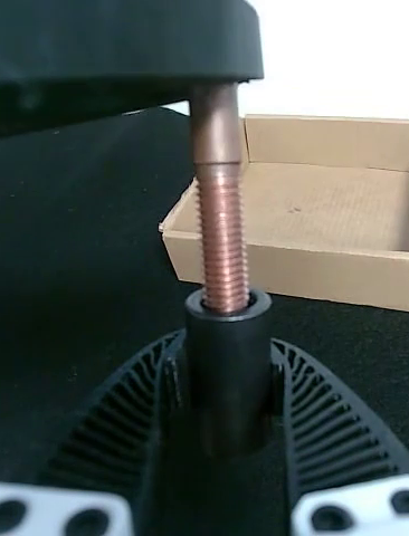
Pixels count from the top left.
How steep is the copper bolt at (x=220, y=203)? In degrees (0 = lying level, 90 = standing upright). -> 66°
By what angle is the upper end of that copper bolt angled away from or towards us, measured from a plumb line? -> Away from us by 23°
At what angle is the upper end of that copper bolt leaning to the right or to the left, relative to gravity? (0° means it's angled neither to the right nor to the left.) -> To the right by 7°
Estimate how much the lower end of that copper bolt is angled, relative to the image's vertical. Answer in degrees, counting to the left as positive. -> -4
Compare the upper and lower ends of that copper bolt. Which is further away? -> The lower end
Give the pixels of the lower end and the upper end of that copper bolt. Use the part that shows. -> (x=228, y=314) and (x=211, y=85)
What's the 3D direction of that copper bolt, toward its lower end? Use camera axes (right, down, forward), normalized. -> x=0.08, y=0.94, z=0.33
